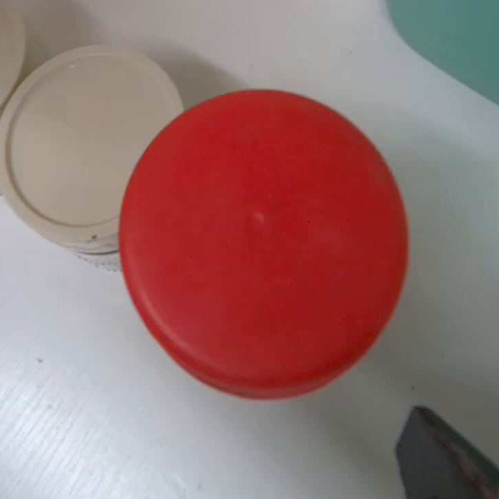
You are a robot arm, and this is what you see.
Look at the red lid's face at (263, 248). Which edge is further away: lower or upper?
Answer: upper
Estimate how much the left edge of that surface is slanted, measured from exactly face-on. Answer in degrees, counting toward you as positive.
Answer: 5
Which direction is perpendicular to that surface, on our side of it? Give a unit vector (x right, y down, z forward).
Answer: [0.05, -0.14, -0.99]
